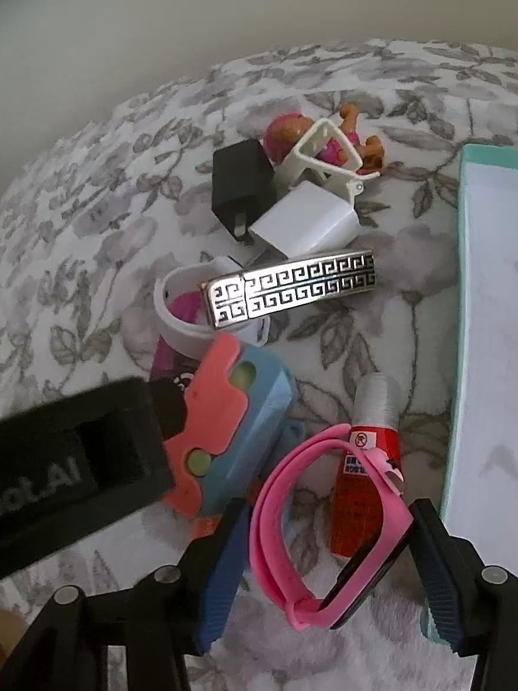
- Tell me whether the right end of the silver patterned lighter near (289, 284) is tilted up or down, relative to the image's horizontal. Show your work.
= Ends: right (375, 265); left (205, 307)
Result: up
